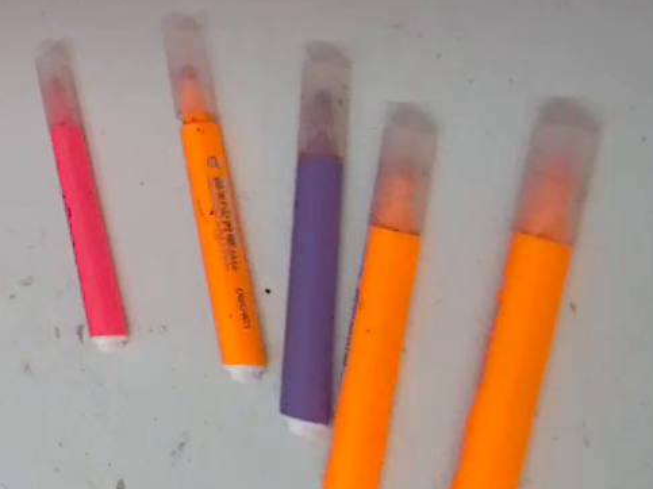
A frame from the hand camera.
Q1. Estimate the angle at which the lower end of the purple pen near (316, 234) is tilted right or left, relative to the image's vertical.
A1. 4° left

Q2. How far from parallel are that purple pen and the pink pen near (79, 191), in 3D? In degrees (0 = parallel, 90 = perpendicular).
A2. 20°

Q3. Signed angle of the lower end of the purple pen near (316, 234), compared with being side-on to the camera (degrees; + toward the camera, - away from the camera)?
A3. 1

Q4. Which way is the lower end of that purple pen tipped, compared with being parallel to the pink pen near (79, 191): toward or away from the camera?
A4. Away from the camera

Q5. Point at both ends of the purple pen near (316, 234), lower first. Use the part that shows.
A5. (303, 434) and (328, 44)

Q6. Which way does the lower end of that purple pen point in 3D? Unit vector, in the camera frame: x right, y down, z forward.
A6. [-0.12, 0.99, -0.02]

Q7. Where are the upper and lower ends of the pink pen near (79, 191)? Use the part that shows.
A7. (50, 44) and (111, 350)

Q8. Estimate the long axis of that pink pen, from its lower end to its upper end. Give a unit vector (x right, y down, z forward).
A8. [-0.20, -0.97, 0.15]

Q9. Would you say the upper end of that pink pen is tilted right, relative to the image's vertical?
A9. No

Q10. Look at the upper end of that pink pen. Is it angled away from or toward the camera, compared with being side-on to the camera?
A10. Away from the camera

